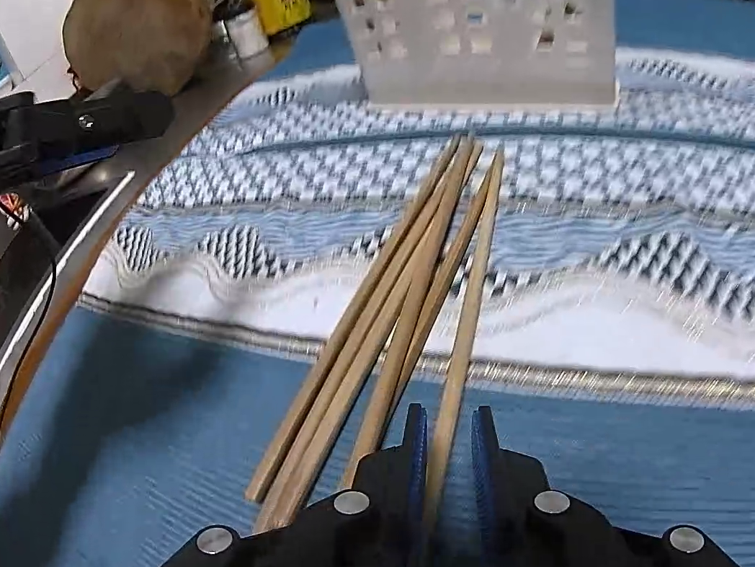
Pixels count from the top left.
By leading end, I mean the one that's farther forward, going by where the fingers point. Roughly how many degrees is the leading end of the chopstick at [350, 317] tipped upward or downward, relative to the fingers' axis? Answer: upward by 43 degrees
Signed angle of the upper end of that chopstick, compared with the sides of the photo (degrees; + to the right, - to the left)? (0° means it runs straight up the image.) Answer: 30
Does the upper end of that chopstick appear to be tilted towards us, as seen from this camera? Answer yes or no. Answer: no
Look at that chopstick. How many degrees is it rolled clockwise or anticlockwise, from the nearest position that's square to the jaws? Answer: clockwise by 30 degrees
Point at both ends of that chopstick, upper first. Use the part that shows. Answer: [460, 138] and [251, 501]
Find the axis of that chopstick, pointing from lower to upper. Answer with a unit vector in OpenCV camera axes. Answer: (0.44, -0.76, 0.47)
